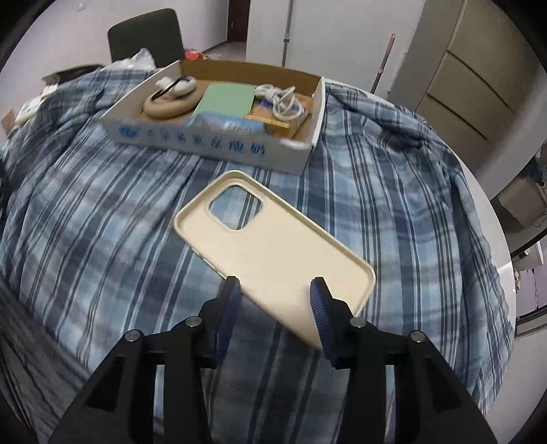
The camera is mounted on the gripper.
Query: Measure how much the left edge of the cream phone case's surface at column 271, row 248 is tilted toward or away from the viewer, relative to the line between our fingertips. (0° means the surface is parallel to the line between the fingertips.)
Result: toward by 6 deg
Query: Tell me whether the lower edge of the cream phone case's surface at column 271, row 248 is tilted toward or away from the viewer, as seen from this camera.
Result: toward
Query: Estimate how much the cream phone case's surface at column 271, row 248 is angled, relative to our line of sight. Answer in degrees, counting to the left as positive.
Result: -6
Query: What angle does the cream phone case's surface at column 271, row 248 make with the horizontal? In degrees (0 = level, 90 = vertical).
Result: 1 deg
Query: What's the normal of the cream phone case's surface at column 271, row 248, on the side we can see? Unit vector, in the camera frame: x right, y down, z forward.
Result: x=0.11, y=-0.50, z=-0.86
